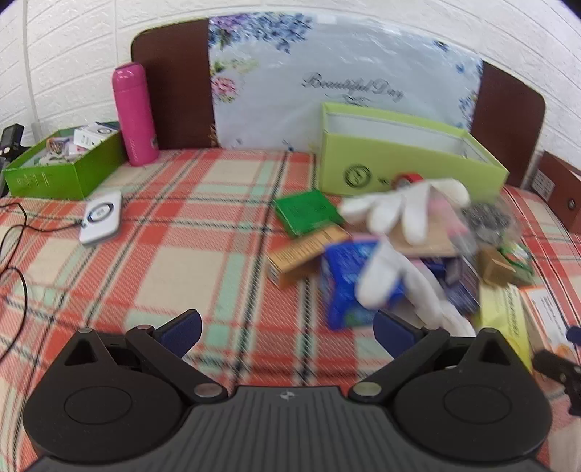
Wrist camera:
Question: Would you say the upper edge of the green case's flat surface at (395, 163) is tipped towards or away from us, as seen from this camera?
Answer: towards

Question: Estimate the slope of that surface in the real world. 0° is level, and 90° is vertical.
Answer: 88 degrees

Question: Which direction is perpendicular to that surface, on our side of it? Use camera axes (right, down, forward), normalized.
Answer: [-0.09, 0.68, -0.72]

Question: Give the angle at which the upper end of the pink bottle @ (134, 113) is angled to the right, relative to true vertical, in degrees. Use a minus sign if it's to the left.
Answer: -2

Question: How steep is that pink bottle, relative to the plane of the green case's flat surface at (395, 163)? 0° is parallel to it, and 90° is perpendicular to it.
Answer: 0 degrees

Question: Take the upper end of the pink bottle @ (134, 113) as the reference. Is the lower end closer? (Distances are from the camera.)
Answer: no

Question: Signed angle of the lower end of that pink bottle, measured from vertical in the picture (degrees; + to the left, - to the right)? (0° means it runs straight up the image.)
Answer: -12

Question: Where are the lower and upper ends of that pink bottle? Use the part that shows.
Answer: (147, 163) and (125, 64)

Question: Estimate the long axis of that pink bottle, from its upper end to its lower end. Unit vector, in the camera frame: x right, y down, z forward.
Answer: [-0.03, 0.73, 0.69]

